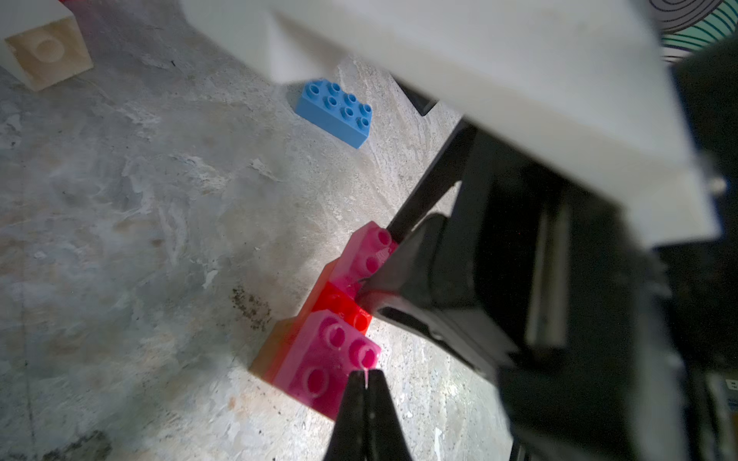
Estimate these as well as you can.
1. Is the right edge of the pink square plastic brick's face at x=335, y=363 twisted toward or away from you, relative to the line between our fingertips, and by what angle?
26° away
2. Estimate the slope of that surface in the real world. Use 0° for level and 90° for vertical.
6°
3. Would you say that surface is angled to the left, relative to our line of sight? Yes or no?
No
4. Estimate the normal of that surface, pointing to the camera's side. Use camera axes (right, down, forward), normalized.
(0.45, -0.24, -0.86)
